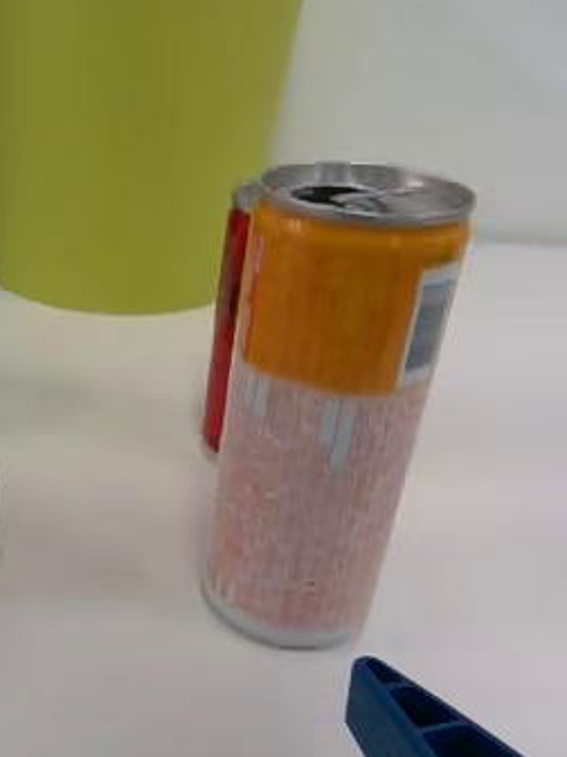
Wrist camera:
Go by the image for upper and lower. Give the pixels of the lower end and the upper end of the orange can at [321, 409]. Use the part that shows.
[277, 644] and [366, 165]
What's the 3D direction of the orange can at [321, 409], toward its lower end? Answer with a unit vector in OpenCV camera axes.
x=-0.13, y=0.89, z=0.43
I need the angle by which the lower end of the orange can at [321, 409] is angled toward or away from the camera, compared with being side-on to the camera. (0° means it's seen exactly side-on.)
29 deg away from the camera.
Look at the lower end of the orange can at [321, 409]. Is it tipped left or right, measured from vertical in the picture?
Left.
